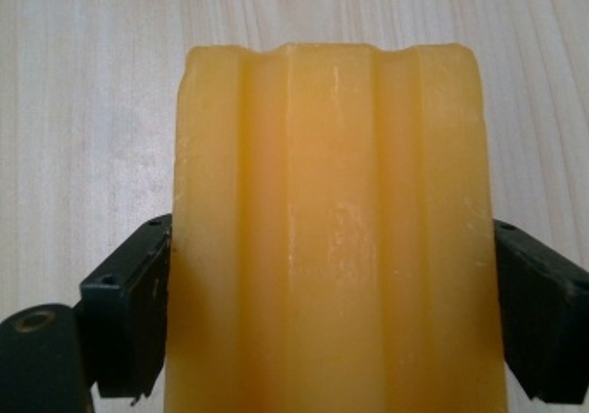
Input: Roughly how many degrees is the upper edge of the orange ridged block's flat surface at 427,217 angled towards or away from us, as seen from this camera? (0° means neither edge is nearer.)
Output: 6° away
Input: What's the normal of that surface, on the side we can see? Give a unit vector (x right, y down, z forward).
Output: (0.00, -0.12, -0.99)
